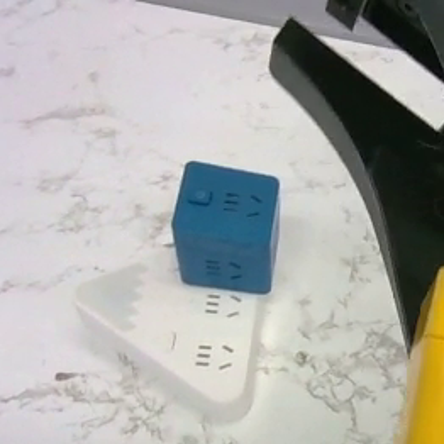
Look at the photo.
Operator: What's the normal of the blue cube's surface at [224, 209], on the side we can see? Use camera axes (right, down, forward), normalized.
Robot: (-0.03, -0.62, -0.79)
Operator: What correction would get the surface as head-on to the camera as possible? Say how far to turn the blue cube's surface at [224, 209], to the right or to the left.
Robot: Turn it right by 2°.
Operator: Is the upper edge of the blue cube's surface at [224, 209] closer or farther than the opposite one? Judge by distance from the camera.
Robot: Farther.
